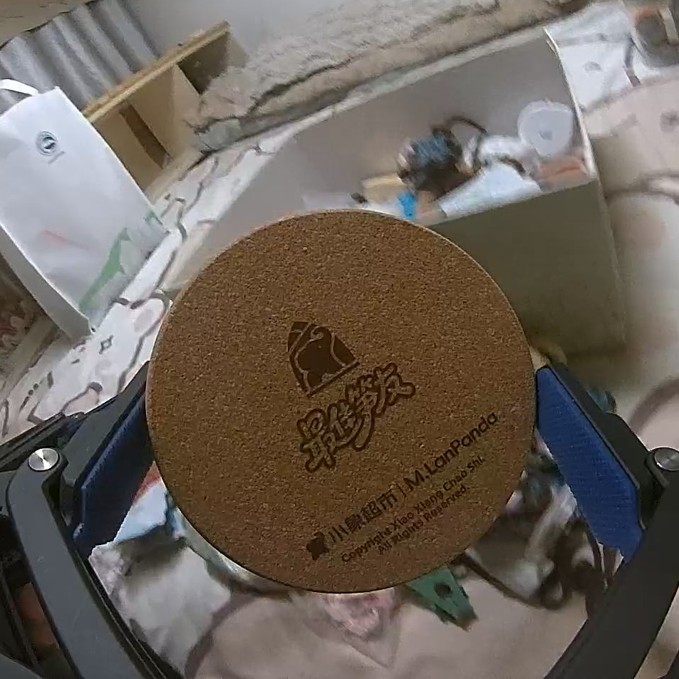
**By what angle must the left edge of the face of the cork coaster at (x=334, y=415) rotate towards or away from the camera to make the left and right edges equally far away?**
turn it away from the camera by 7 deg

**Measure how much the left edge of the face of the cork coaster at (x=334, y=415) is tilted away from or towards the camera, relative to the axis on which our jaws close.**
towards by 10 deg

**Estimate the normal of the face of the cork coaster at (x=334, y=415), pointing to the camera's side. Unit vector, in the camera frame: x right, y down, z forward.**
x=0.14, y=-0.08, z=-0.99

